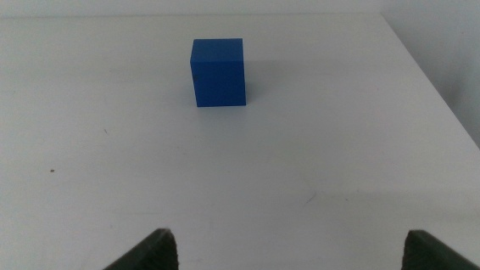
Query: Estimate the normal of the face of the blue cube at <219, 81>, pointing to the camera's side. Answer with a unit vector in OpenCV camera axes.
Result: (0.02, 0.61, -0.80)
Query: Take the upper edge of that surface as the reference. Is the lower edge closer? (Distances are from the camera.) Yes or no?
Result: No.
